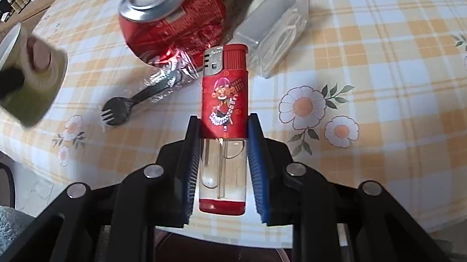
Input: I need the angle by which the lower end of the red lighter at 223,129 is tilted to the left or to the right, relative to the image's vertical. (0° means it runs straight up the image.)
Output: left by 2 degrees
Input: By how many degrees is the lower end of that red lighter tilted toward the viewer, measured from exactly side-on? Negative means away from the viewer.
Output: -1
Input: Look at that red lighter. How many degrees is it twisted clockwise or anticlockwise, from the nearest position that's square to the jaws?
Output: clockwise by 2 degrees
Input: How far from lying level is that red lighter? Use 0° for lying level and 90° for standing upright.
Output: 23 degrees
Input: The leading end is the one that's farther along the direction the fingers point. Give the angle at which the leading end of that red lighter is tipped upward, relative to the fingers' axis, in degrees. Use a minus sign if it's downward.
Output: 60
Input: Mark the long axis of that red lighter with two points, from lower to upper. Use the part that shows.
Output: 220,214 and 226,44
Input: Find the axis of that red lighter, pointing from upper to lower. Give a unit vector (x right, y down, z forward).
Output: [-0.03, 1.00, 0.01]
